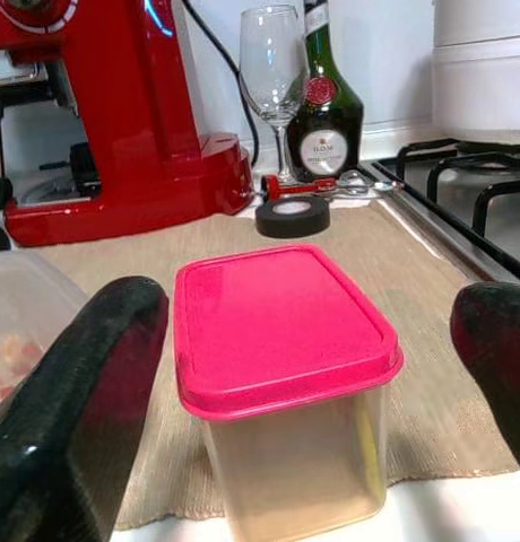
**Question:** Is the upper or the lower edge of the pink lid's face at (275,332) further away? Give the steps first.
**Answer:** Normal (right, down, forward): [-0.13, -0.90, -0.42]
Result: upper

